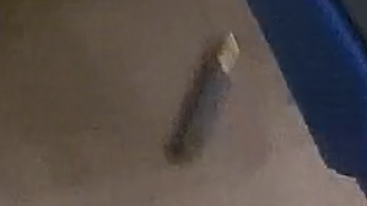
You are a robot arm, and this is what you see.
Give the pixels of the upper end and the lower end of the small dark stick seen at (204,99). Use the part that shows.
(230,33) and (177,164)
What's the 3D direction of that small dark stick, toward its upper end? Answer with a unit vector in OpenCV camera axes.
(0.34, -0.94, 0.09)
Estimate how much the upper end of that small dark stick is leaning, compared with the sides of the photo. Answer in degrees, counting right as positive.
22
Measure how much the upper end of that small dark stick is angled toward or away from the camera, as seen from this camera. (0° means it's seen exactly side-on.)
Away by 6 degrees.
